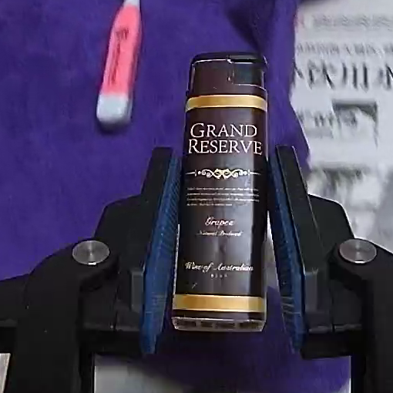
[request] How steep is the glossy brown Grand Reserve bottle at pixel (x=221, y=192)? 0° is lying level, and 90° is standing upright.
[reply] 8°
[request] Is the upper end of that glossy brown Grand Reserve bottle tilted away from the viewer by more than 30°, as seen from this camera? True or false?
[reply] false
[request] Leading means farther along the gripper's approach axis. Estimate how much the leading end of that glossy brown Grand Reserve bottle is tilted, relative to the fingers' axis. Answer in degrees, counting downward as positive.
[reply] -43
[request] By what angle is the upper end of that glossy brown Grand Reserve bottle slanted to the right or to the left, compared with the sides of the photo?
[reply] right by 3°
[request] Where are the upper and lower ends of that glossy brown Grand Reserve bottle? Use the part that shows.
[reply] (x=227, y=52) and (x=214, y=332)
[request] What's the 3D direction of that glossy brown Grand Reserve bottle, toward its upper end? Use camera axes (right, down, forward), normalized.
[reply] x=0.07, y=-0.97, z=0.24
